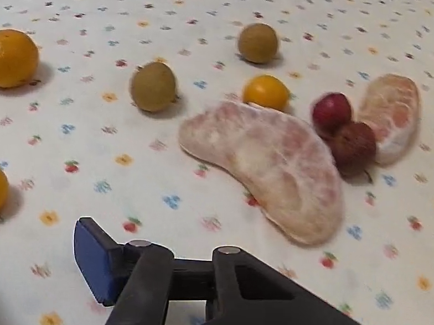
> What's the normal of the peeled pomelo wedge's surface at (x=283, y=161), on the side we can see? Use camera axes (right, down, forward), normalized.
[-0.17, -0.45, -0.88]
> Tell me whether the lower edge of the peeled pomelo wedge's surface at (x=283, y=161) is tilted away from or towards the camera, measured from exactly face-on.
towards
